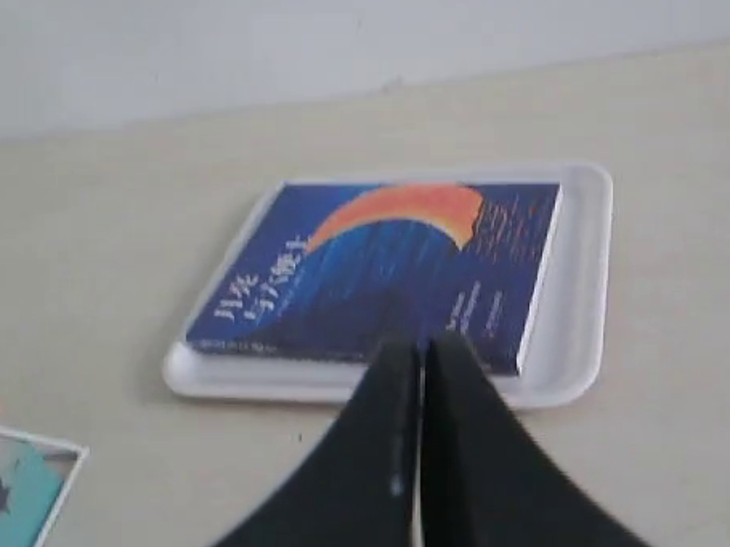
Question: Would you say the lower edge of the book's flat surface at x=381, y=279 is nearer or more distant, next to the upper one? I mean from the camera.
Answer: Nearer.

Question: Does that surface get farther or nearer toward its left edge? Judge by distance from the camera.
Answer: Farther.

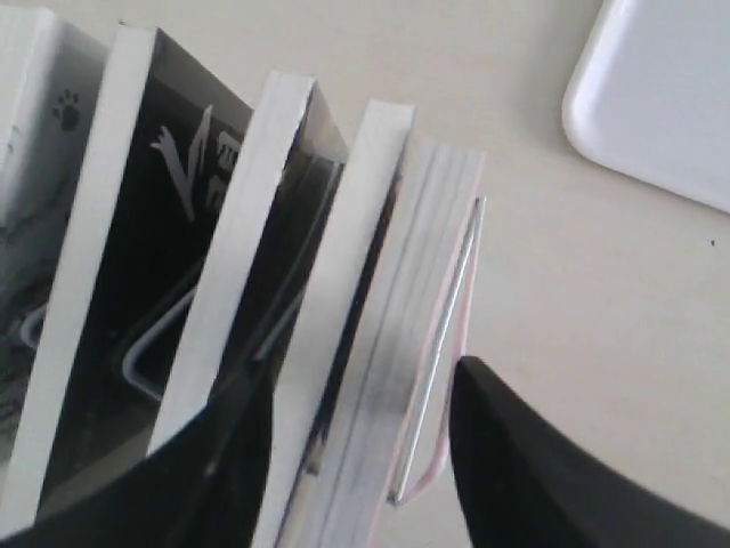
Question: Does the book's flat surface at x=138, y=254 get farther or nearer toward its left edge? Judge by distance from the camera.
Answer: Nearer.

